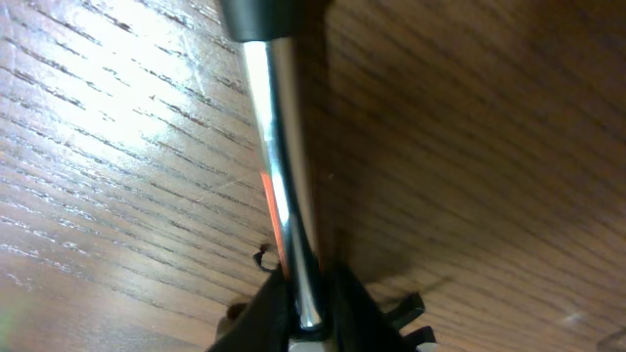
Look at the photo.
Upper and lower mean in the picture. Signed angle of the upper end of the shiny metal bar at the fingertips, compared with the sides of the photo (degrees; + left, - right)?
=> 9
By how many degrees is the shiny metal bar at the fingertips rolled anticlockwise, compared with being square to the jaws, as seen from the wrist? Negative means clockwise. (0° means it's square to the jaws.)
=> 6
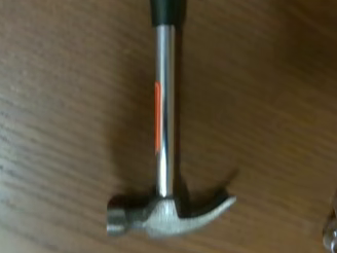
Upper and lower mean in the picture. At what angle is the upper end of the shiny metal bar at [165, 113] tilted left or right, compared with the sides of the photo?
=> 0 degrees
